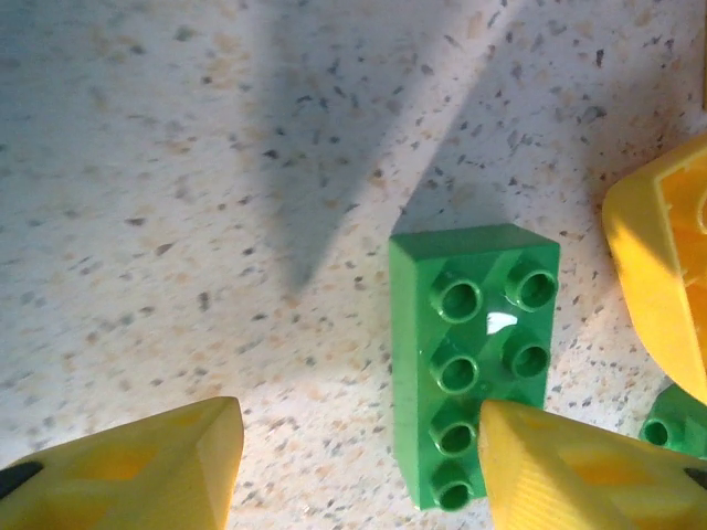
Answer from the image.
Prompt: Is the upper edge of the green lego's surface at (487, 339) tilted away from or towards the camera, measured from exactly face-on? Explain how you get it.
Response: Normal (right, down, forward): x=0.14, y=0.31, z=-0.94
Result: towards

